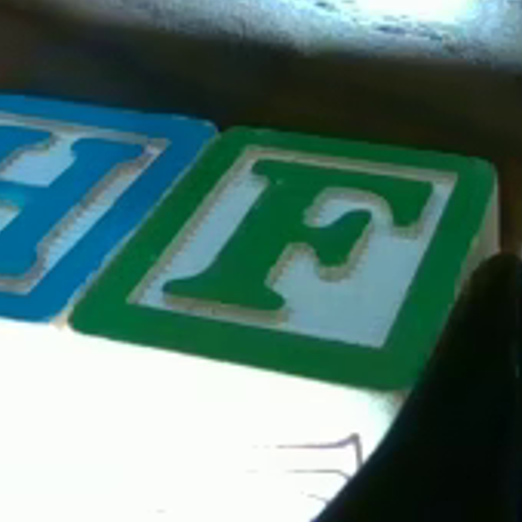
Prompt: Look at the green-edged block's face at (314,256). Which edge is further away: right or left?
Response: left

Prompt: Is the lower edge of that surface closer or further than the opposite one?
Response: closer

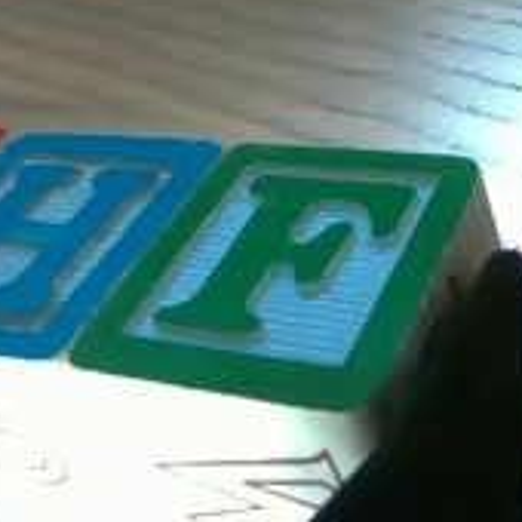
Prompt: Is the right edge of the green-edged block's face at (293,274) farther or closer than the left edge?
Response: closer

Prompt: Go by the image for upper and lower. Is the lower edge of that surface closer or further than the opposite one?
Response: closer

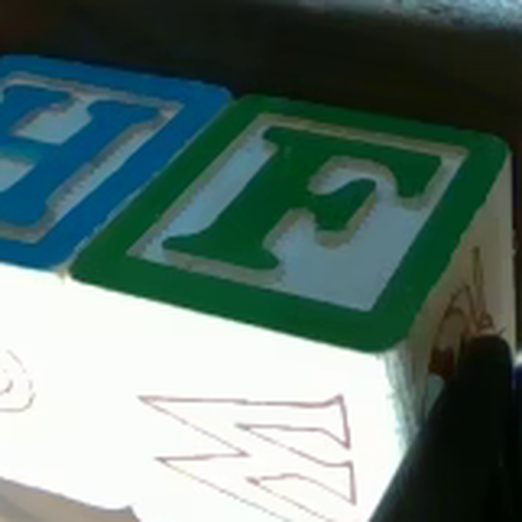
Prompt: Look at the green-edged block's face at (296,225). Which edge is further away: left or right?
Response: left

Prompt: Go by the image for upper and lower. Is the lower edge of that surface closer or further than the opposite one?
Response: closer

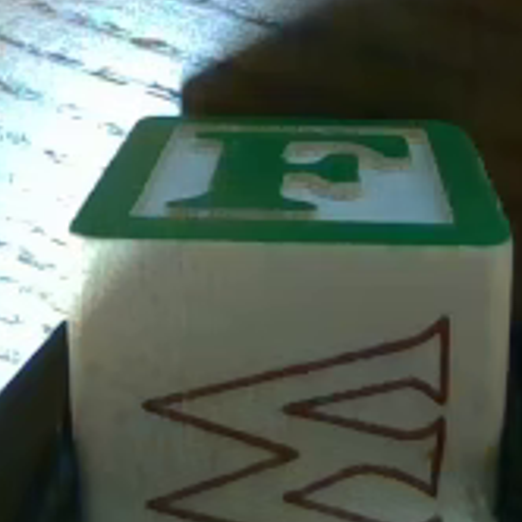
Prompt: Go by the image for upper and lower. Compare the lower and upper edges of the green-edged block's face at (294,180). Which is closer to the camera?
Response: lower

